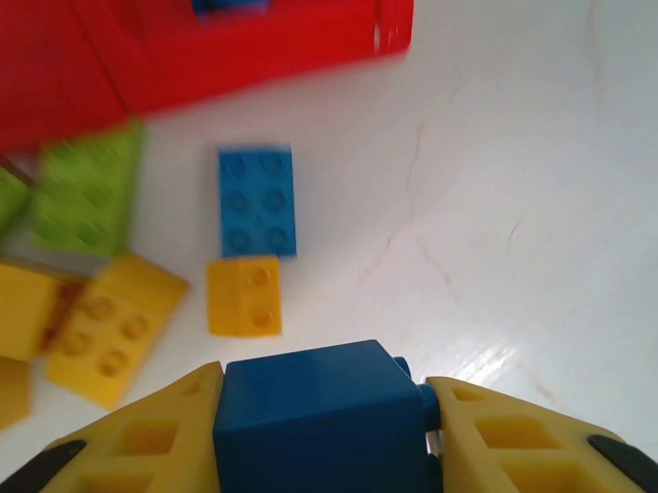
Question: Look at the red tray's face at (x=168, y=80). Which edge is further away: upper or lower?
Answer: lower

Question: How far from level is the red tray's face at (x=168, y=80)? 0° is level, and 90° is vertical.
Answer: 54 degrees

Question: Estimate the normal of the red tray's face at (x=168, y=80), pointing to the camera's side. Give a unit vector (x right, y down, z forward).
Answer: [0.34, 0.73, -0.60]

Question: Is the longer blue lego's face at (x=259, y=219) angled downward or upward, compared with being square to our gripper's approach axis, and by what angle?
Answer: 32 degrees up

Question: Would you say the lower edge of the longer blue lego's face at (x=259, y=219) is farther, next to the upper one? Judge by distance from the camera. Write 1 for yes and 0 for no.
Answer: 0

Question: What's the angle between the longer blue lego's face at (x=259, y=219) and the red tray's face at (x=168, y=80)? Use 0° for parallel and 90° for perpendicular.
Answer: 56 degrees

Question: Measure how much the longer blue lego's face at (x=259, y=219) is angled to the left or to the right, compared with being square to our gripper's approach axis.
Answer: 11 degrees right

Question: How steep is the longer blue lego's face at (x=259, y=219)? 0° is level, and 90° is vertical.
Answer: 2 degrees

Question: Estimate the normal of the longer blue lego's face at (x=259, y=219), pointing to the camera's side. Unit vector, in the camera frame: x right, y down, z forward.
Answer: [0.14, -0.10, -0.98]

